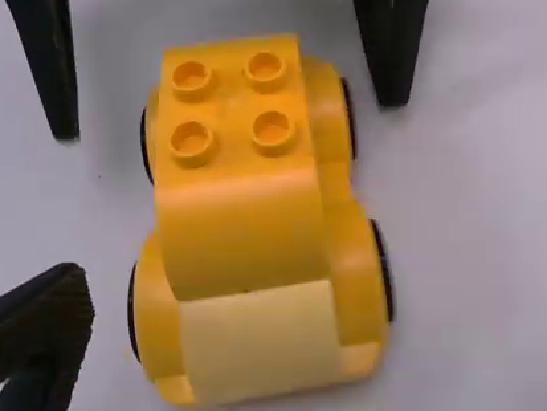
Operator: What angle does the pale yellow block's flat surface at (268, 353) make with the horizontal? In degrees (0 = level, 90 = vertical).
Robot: 57°
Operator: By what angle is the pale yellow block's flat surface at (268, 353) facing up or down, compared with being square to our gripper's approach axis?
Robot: 6° up
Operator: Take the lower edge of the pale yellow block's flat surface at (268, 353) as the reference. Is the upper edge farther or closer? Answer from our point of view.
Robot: closer
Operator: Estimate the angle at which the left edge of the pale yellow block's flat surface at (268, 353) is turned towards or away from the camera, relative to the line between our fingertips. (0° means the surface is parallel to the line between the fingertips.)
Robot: 5° towards
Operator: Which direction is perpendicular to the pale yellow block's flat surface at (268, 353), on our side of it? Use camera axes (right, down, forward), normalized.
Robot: x=-0.03, y=0.52, z=-0.85
